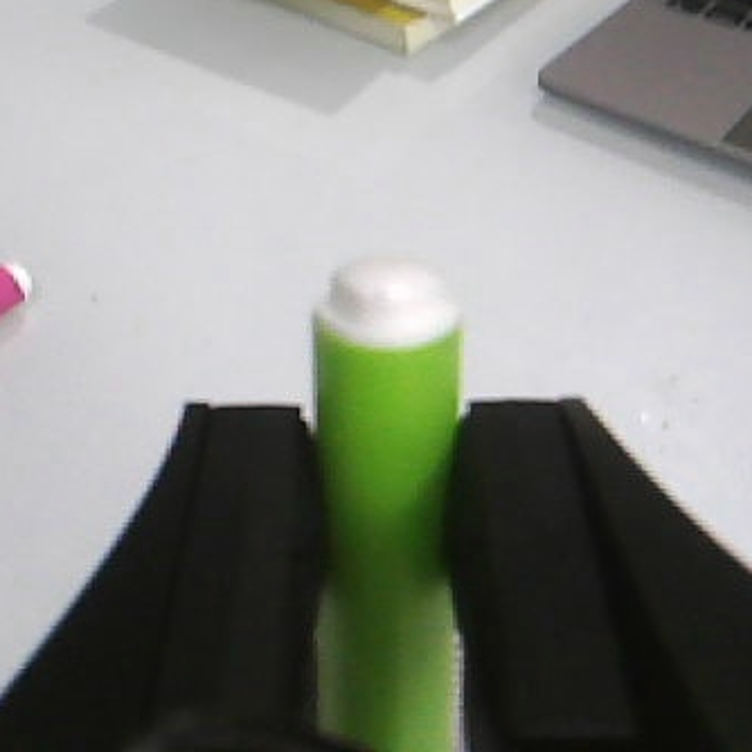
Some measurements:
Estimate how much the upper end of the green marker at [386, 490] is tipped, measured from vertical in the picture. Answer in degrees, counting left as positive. -1
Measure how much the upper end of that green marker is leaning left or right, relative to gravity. 1° right
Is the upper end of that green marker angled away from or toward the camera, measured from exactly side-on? Toward
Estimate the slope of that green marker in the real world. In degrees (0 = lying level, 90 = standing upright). 69°
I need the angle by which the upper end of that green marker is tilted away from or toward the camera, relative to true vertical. 21° away
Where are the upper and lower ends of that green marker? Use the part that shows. [390, 260] and [382, 751]
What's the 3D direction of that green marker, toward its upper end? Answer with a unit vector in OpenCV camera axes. (0.01, -0.89, -0.46)
